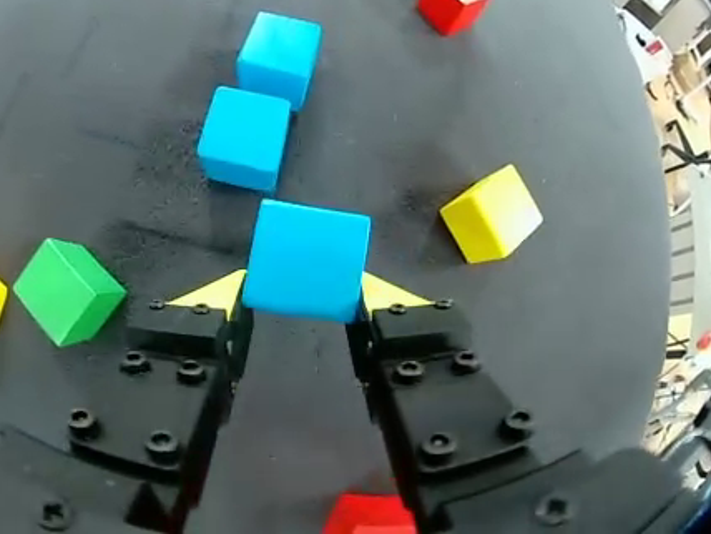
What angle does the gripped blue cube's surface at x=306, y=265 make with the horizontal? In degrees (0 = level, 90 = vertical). 3 degrees
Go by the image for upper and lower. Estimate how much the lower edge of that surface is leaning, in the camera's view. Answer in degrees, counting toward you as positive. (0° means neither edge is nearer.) 3
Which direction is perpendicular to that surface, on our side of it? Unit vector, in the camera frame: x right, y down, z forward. x=0.19, y=-0.04, z=-0.98
